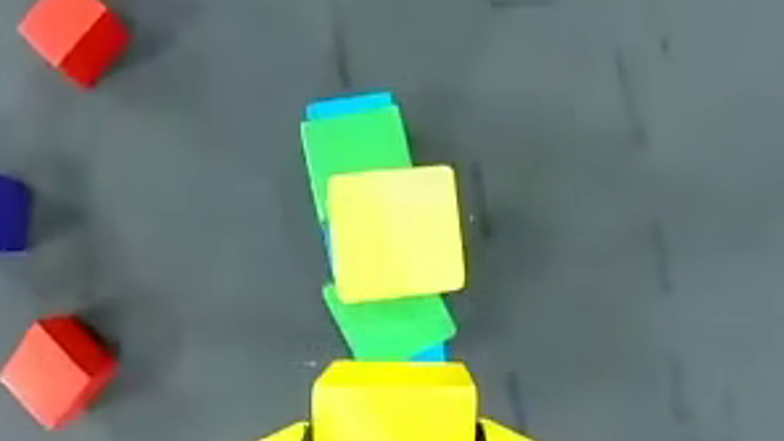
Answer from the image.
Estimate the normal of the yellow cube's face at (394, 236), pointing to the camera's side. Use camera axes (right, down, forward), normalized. x=0.12, y=-0.08, z=-0.99
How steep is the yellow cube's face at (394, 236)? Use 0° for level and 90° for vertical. 1 deg.
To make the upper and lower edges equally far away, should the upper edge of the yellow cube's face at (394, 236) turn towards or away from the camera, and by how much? Turn it 3 deg towards the camera.
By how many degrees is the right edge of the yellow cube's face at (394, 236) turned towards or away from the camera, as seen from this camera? 7 deg away.
